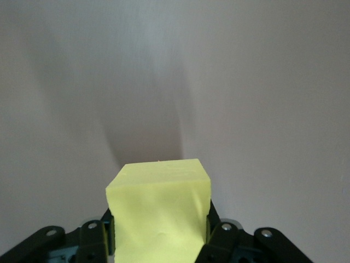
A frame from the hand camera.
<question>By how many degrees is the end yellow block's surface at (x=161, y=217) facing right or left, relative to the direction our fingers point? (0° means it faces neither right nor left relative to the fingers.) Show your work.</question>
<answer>Normal (right, down, forward): [0.06, 0.09, -0.99]
Fingers: [0.01, -0.08, 1.00]
Result: 4° right</answer>
